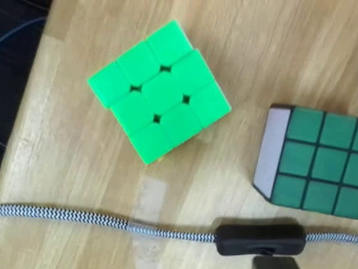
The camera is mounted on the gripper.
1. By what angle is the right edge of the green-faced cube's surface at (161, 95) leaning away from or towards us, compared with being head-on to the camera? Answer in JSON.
{"direction": "away", "degrees": 1}
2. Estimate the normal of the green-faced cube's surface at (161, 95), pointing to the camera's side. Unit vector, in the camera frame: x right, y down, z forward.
[0.05, 0.08, -1.00]
